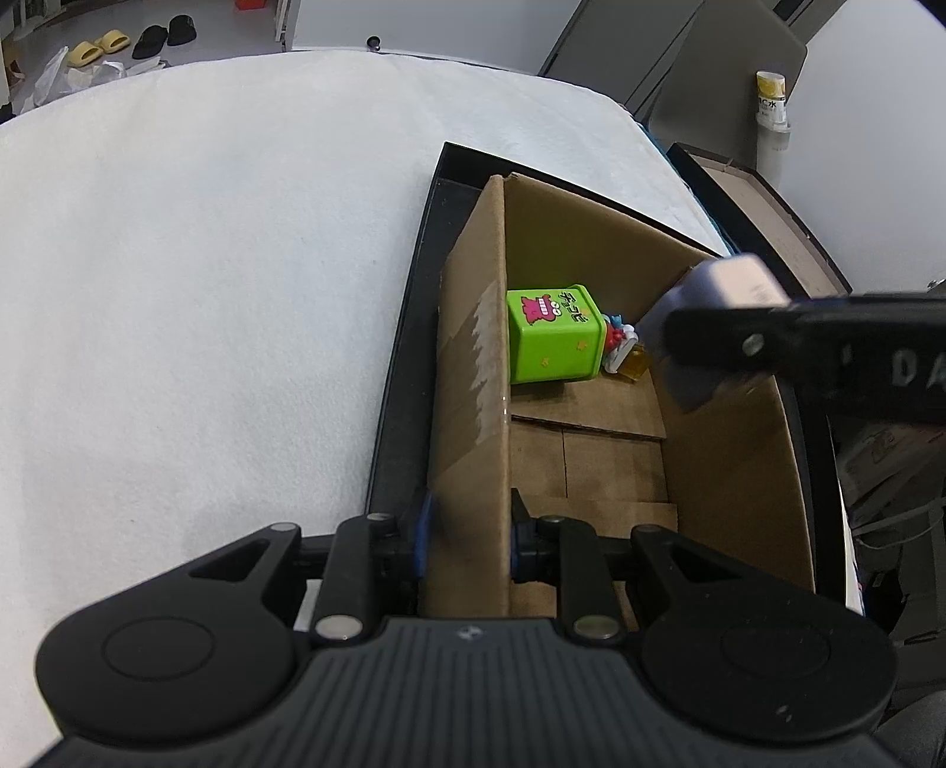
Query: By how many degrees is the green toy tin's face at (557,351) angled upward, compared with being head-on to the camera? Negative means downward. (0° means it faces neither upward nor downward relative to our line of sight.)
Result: -33
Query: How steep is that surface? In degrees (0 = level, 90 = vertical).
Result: 60 deg
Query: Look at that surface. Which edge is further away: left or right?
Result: Right
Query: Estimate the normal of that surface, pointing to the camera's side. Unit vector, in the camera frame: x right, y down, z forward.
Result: x=0.19, y=0.57, z=-0.80
